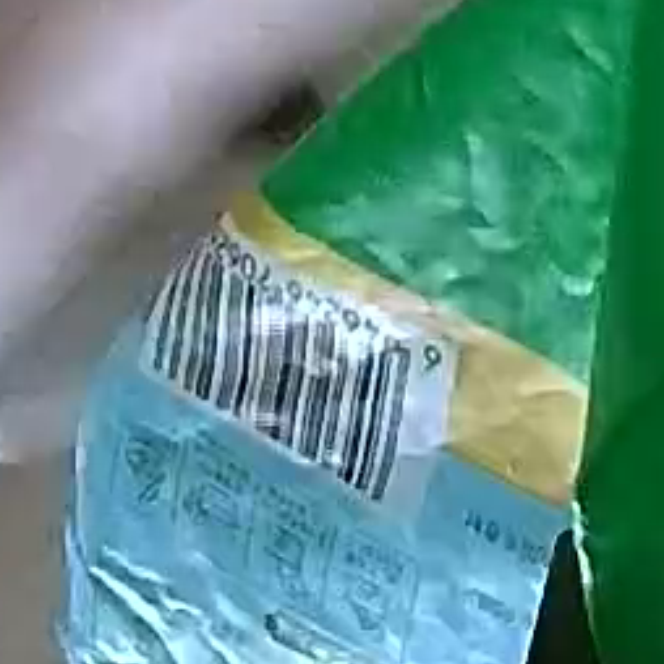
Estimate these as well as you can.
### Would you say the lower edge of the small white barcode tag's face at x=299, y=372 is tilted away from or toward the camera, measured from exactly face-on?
away

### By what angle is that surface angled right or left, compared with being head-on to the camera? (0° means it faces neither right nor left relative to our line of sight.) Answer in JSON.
{"direction": "left", "degrees": 34}

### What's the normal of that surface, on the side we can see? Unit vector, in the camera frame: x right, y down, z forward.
[-0.54, 0.13, -0.83]

